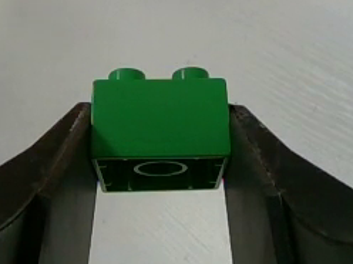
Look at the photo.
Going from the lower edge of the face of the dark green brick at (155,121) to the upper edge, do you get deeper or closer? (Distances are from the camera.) Deeper
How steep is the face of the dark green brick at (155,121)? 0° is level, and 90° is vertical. 39 degrees
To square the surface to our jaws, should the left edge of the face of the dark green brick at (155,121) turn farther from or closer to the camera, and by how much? 0 degrees
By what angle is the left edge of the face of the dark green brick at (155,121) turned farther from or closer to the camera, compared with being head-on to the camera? Farther from the camera by 2 degrees
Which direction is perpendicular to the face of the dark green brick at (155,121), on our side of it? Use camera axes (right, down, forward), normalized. x=0.01, y=-0.27, z=-0.96
